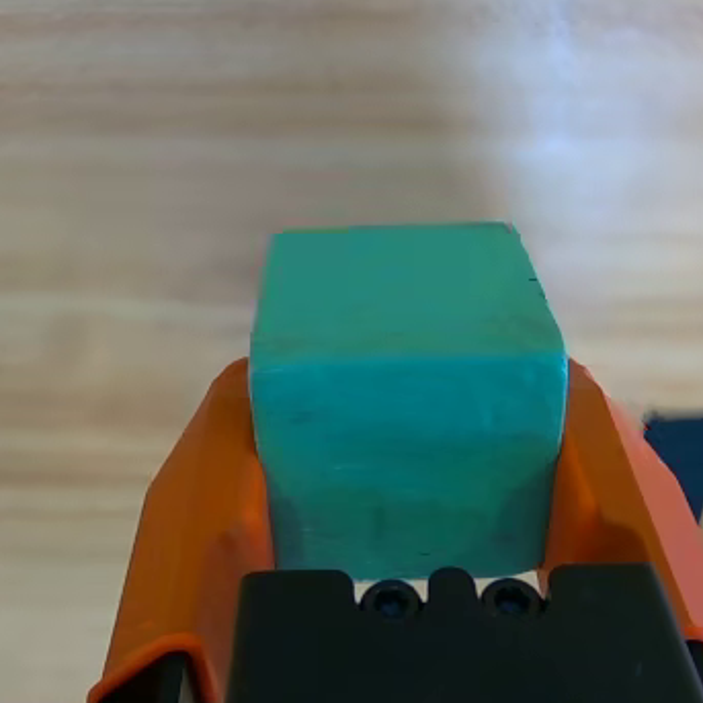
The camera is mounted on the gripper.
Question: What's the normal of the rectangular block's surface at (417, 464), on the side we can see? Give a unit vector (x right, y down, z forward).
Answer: (0.02, 0.53, -0.85)

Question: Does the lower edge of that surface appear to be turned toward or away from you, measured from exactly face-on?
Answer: away from me

